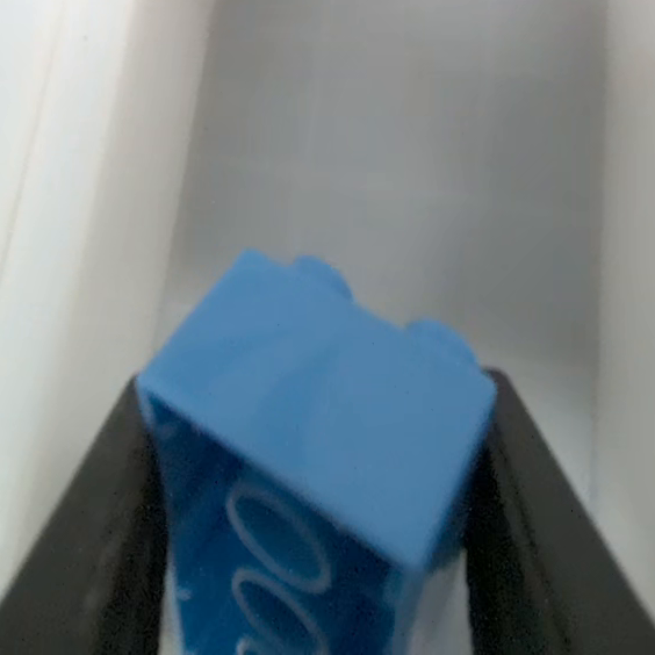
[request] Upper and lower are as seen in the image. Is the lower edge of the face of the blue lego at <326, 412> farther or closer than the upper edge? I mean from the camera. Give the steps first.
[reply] Normal (right, down, forward): x=0.09, y=-0.51, z=-0.85
Result: closer
